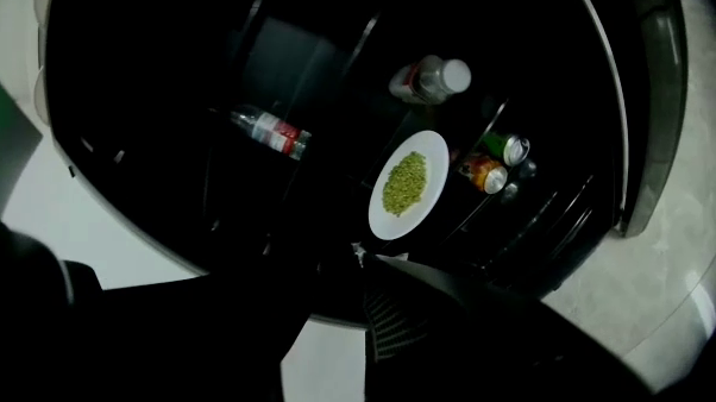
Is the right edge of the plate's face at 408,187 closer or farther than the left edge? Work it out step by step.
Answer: Normal (right, down, forward): [-0.84, -0.39, -0.38]
Result: Closer.
